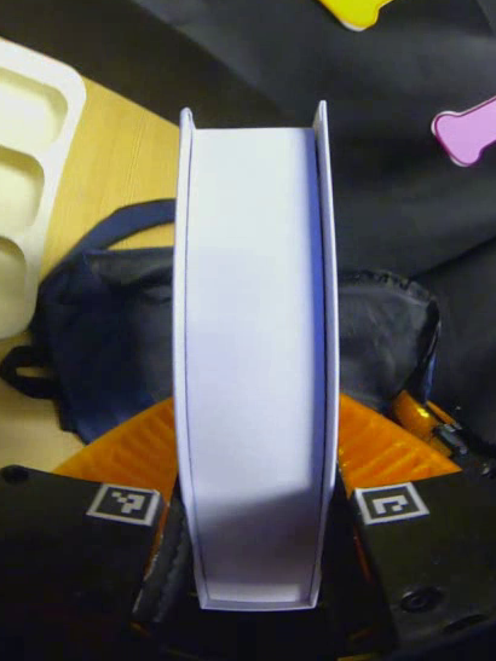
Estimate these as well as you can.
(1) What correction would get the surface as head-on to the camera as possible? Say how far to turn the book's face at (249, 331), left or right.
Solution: turn it left by 1°
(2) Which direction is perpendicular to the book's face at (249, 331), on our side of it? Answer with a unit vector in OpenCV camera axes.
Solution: (0.01, 0.04, -1.00)
